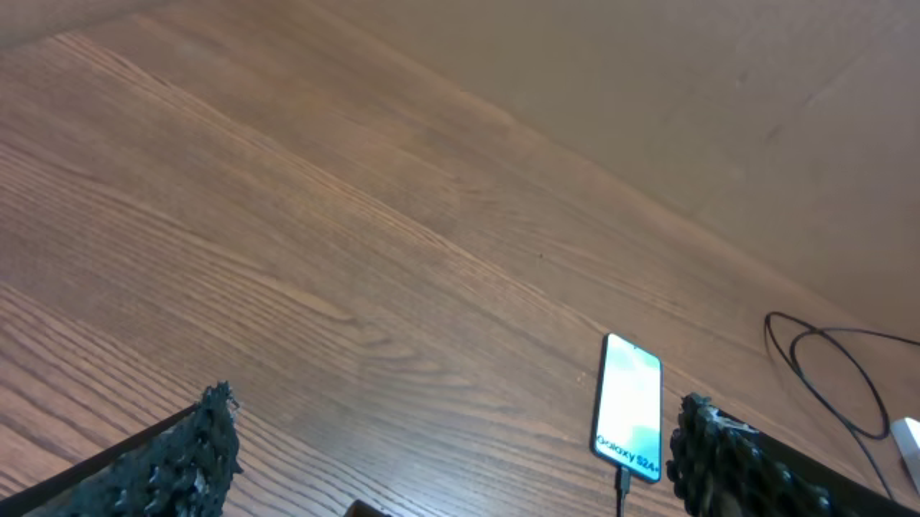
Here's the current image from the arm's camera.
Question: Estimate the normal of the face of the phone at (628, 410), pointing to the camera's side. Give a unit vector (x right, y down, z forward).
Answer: [0.37, -0.62, -0.69]

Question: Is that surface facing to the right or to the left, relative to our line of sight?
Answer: To the right

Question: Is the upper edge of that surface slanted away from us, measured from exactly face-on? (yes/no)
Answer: Yes

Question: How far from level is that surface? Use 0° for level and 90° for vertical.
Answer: 1°

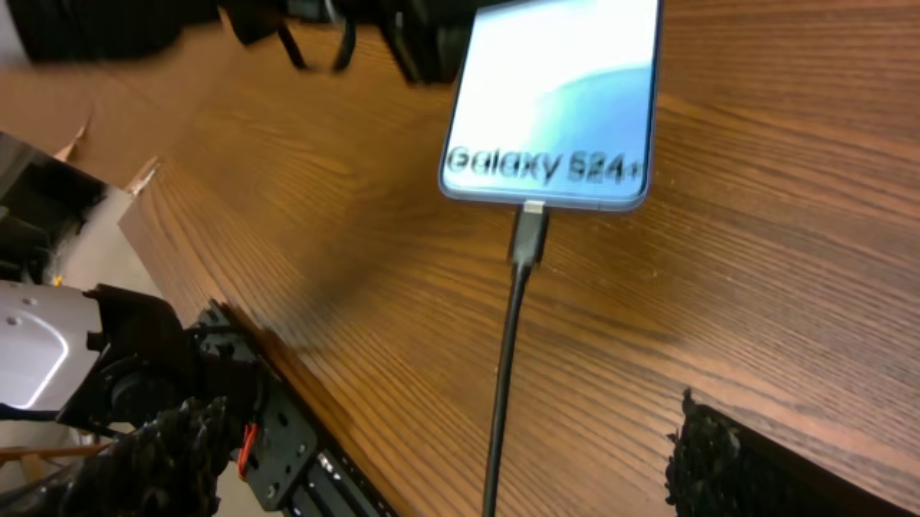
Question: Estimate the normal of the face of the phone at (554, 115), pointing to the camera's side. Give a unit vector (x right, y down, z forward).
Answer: [-0.21, -0.33, -0.92]

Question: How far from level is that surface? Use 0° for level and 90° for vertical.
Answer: 18°

